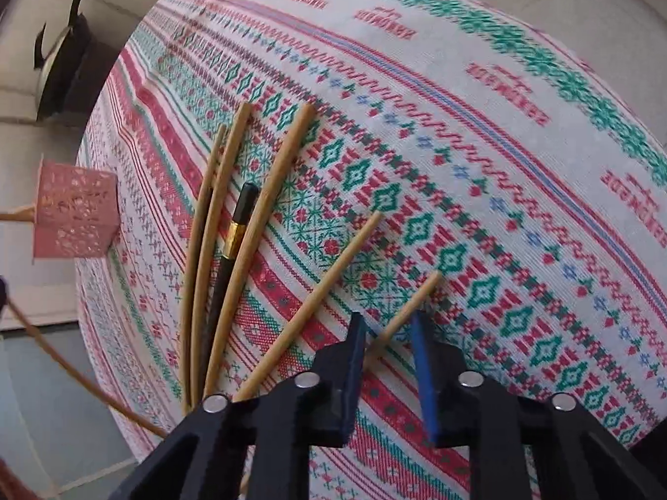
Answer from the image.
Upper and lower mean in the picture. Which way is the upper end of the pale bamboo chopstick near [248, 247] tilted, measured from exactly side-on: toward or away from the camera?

Toward

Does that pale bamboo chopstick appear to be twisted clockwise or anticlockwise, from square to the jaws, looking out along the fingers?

Clockwise

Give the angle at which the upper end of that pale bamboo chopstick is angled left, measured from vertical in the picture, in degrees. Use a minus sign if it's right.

-19

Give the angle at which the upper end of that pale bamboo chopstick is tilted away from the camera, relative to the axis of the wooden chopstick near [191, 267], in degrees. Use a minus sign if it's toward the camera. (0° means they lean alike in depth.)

-9

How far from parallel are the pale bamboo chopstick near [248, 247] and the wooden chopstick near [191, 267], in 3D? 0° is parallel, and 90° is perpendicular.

12 degrees

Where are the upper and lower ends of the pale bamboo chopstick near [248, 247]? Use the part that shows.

[311, 105] and [208, 397]

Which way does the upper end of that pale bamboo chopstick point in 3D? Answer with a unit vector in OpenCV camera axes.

x=0.41, y=-0.88, z=-0.24

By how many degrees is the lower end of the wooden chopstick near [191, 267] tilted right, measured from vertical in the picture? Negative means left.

-7

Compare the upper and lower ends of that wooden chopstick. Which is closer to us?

Upper

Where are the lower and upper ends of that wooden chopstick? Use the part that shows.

[187, 414] and [224, 124]

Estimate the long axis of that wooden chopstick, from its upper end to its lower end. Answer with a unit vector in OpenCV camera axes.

x=-0.25, y=0.96, z=0.12

